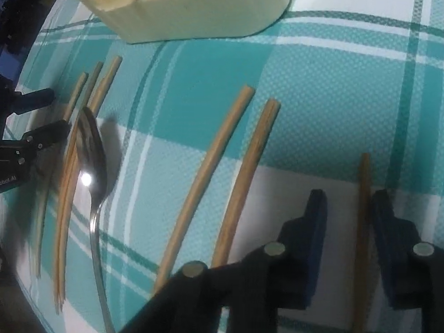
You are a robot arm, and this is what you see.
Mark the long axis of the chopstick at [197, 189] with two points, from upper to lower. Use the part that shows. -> [250, 86] and [157, 295]
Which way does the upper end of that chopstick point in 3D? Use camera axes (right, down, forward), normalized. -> [0.46, -0.88, -0.10]
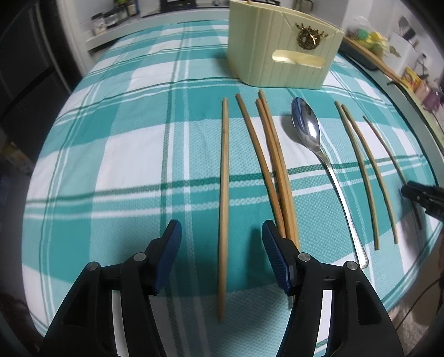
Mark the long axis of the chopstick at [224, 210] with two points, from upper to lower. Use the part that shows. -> [225, 97] and [221, 321]
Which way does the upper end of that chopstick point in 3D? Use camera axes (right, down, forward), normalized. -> [0.02, -0.89, 0.46]
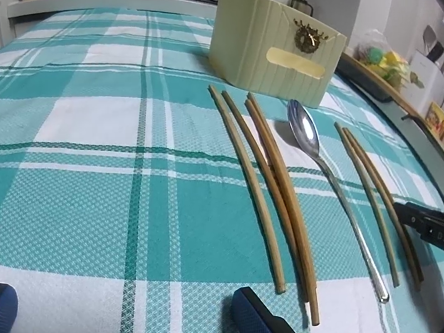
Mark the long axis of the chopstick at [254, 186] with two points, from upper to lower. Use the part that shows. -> [209, 85] and [283, 292]
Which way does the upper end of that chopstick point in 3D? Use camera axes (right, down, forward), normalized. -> [-0.20, -0.67, 0.72]
